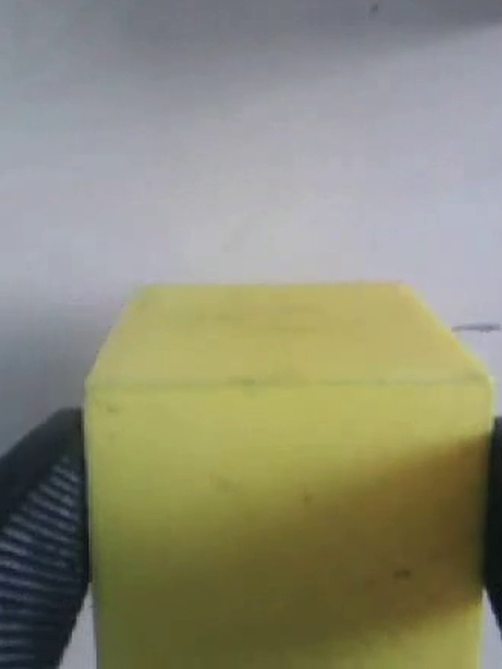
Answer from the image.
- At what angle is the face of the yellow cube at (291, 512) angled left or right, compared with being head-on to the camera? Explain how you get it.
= Normal (right, down, forward): x=0.02, y=0.30, z=-0.95
Result: 5° right
